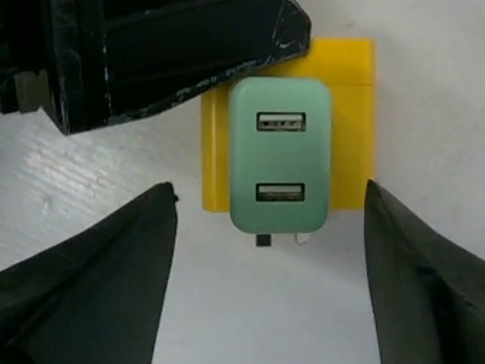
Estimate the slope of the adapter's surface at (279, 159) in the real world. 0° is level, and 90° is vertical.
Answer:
3°
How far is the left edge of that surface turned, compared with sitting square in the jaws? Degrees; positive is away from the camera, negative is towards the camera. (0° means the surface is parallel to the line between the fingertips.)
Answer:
-4
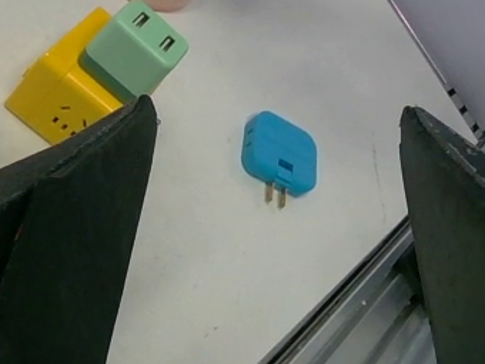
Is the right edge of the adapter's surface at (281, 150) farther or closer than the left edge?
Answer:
Farther
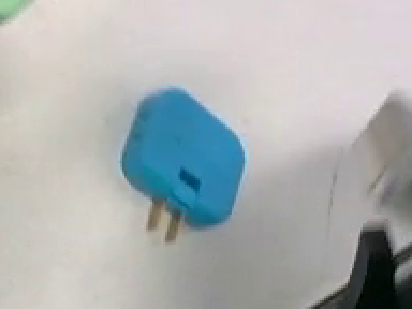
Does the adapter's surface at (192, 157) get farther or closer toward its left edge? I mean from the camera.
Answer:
Closer
